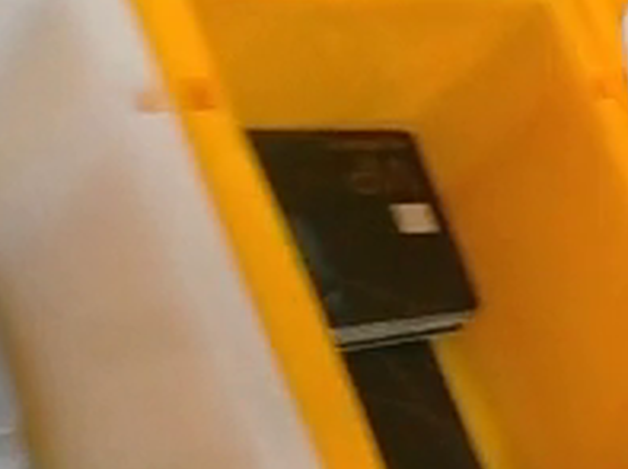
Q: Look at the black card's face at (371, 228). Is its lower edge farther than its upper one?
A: No
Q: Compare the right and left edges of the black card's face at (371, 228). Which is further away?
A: The right edge
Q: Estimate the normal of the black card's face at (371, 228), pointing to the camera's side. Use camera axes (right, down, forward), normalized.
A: [0.48, -0.40, -0.78]
